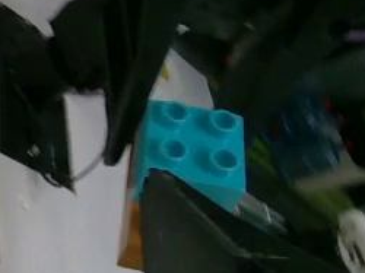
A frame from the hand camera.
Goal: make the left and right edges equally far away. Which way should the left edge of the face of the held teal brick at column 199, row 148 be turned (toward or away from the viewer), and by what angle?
Turn it away from the viewer by 19 degrees

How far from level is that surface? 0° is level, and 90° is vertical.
46 degrees

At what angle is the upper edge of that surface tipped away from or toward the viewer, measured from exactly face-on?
Away by 32 degrees

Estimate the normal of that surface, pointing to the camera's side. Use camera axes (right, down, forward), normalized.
(0.25, -0.52, -0.82)

